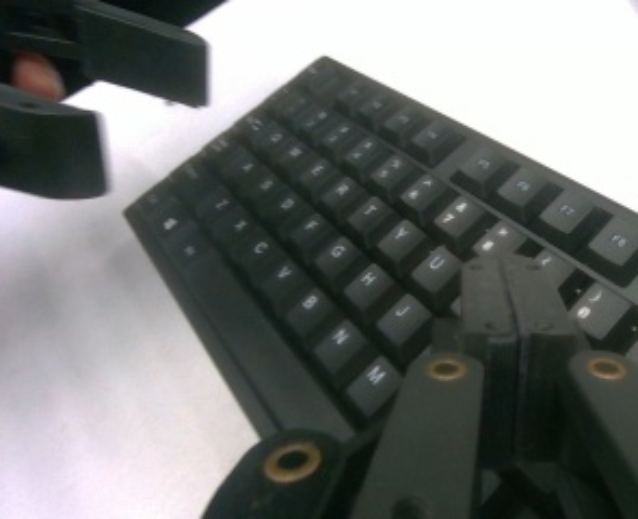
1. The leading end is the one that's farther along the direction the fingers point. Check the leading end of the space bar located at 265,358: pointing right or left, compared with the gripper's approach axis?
Left
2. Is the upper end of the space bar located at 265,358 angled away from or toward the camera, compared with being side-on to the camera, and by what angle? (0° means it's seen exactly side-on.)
Away by 44°
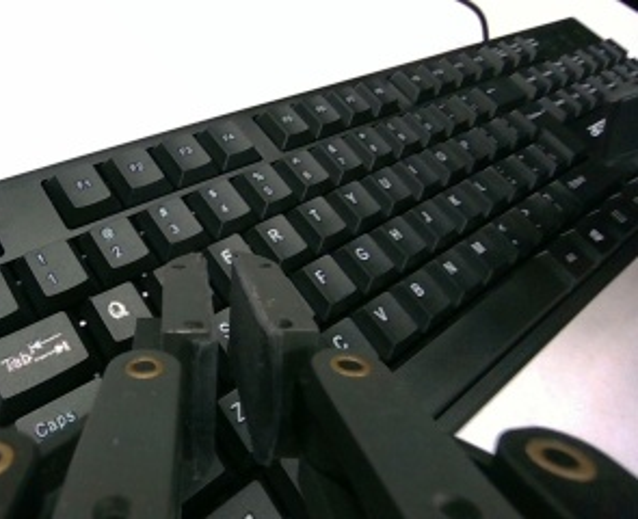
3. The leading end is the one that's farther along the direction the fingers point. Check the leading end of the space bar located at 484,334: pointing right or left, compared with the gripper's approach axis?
Right
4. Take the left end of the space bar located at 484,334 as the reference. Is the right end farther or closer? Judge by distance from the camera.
Farther
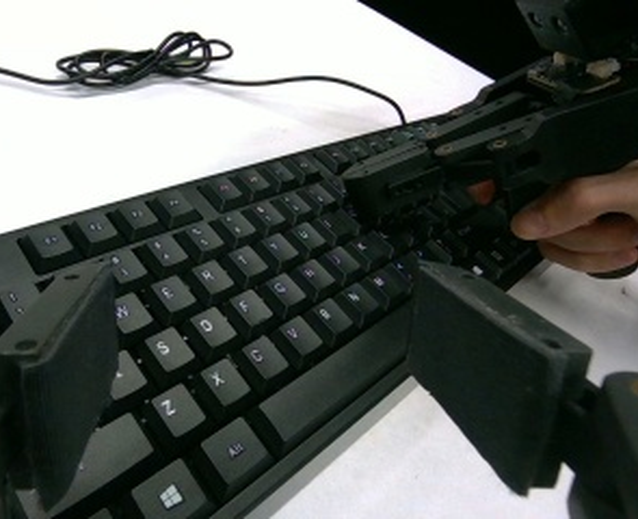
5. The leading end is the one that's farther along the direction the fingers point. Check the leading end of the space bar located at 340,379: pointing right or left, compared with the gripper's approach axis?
Right
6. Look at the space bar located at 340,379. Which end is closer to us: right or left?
Left
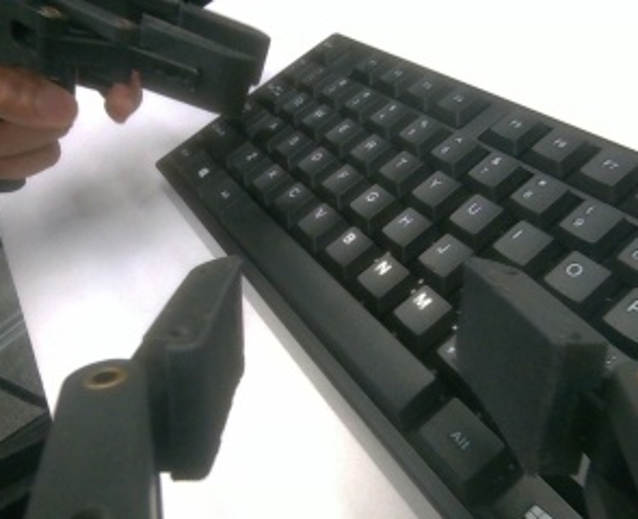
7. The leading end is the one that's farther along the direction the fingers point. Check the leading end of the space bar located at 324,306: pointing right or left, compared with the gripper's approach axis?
Left
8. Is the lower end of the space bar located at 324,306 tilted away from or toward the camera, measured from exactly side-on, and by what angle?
Toward by 39°
